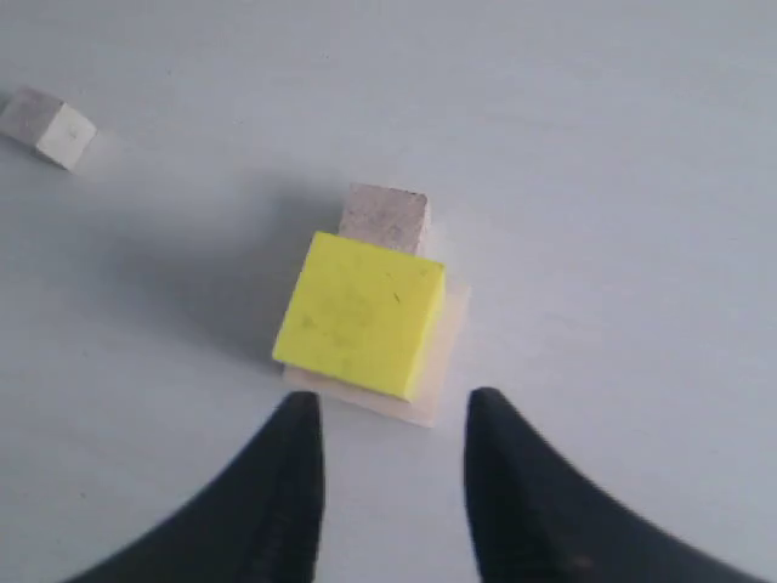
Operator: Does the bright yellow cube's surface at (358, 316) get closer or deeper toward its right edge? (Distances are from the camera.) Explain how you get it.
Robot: Normal (right, down, forward): (-0.10, -0.20, -0.97)
Result: Closer.
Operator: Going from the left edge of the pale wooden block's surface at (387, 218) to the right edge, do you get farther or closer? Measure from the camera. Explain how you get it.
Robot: Normal (right, down, forward): (-0.20, -0.16, -0.97)
Result: Closer.
